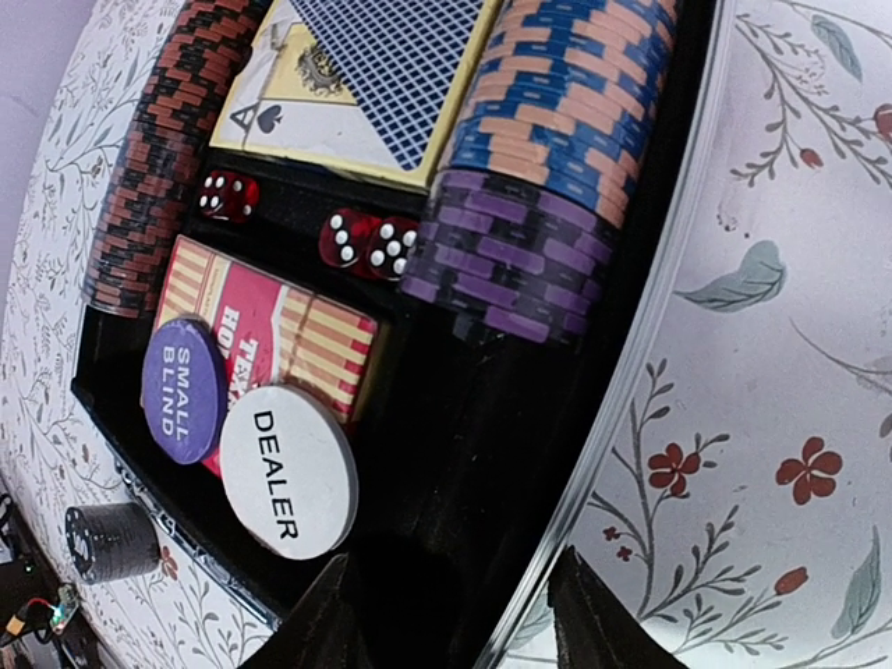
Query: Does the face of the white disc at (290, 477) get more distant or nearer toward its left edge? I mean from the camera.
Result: More distant.
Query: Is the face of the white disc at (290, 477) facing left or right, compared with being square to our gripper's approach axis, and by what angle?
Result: Left by 26°.
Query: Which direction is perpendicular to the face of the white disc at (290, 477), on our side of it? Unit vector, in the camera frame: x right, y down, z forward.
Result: x=-0.40, y=-0.02, z=-0.92
